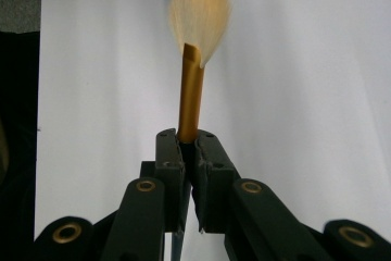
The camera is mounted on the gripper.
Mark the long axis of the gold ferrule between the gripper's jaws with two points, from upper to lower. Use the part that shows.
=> <194, 45> and <187, 143>
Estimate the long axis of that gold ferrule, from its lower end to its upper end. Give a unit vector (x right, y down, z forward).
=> (0.08, -0.88, -0.46)
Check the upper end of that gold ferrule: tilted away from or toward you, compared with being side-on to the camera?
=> Toward me.
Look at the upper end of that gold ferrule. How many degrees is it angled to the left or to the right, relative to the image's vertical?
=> To the right by 4°.
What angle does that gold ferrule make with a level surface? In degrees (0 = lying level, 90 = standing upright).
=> 42°.
